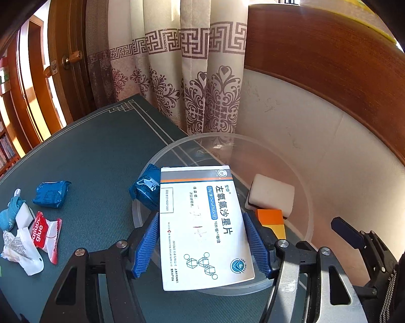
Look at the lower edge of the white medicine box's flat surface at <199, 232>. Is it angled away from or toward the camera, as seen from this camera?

Toward

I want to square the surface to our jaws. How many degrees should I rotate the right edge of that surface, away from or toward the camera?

Turn it 5° toward the camera

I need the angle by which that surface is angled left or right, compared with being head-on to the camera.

4° right

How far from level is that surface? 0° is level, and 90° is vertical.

6°

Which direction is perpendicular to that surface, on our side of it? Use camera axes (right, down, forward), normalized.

(0.09, -0.63, -0.77)

